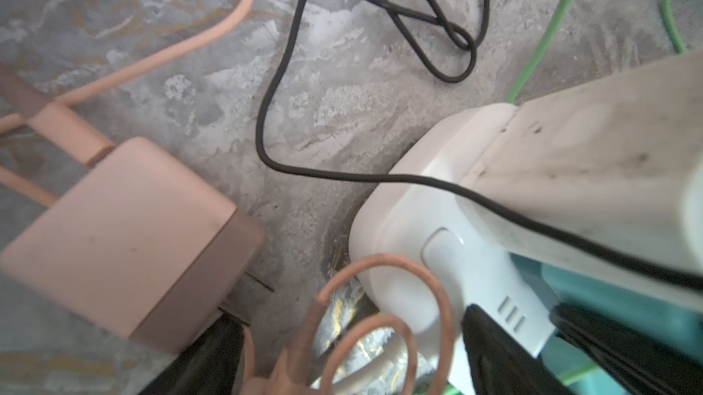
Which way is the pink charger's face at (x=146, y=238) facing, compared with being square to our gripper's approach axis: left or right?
Right.
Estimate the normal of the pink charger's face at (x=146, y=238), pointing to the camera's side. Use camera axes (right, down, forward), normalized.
(0.39, -0.06, -0.92)
